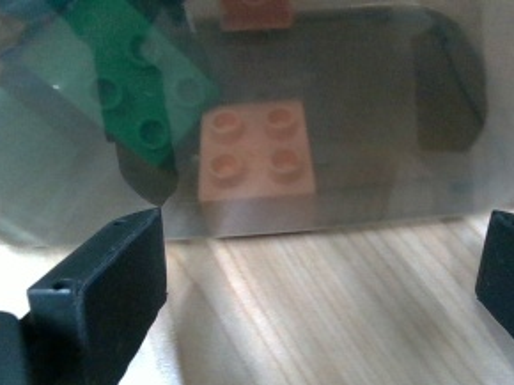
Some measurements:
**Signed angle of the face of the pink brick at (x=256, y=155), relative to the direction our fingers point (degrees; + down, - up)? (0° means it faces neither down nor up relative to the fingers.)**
40

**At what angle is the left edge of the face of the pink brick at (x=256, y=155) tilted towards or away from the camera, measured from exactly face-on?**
3° towards the camera

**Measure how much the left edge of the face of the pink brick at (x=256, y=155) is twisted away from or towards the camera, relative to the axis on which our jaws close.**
4° towards the camera

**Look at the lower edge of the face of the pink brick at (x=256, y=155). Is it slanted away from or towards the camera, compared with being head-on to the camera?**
away from the camera

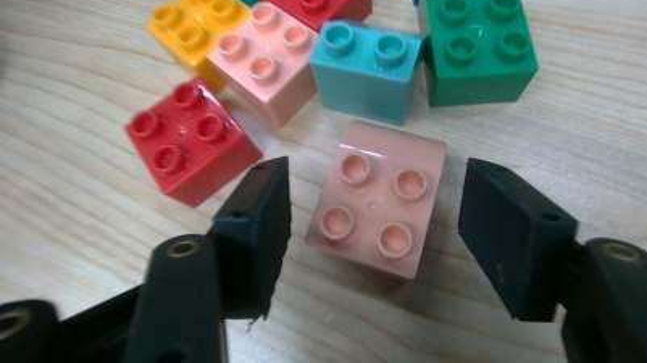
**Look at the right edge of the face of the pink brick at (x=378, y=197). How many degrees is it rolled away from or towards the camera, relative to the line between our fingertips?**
7° towards the camera

